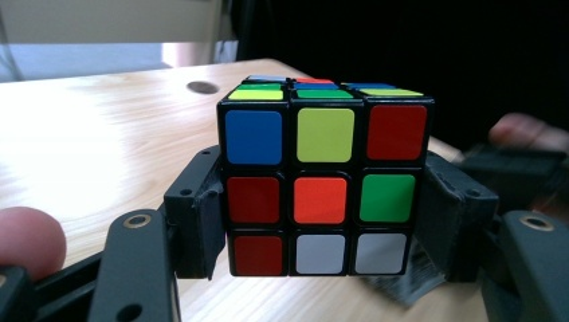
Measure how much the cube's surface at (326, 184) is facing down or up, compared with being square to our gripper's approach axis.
Down by 1°
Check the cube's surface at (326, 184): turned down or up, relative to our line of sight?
Down
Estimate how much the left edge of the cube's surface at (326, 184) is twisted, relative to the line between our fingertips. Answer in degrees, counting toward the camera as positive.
-2
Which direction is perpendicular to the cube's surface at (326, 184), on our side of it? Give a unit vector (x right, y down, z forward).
(-0.03, 0.32, -0.95)
